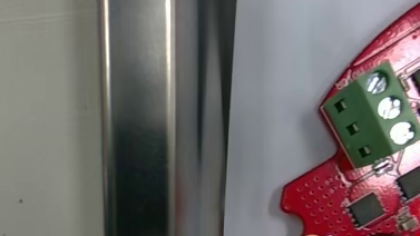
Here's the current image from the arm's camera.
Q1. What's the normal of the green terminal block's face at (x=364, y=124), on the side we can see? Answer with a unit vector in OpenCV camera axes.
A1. (-0.84, 0.41, -0.36)

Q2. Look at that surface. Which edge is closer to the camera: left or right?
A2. right

